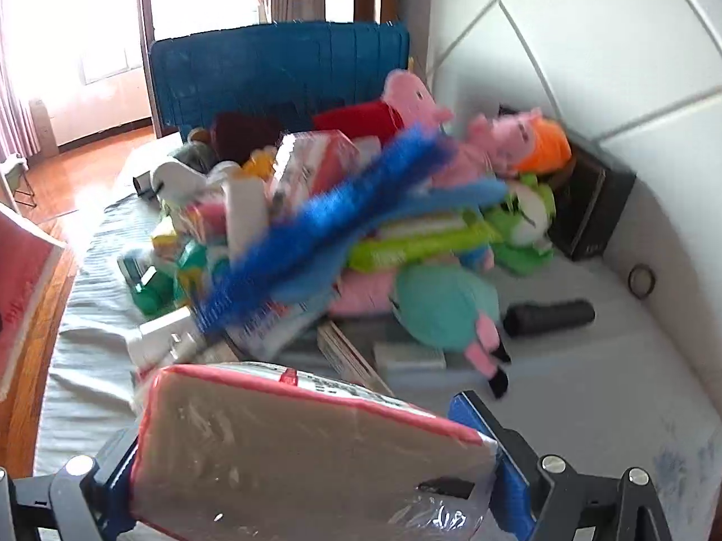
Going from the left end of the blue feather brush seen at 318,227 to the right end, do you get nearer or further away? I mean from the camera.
further away
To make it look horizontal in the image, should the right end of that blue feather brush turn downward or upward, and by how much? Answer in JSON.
{"turn": "down", "degrees": 37}
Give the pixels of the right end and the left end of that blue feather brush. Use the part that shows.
445,135 and 194,324
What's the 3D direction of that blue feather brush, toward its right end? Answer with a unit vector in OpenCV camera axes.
x=0.73, y=-0.61, z=0.31
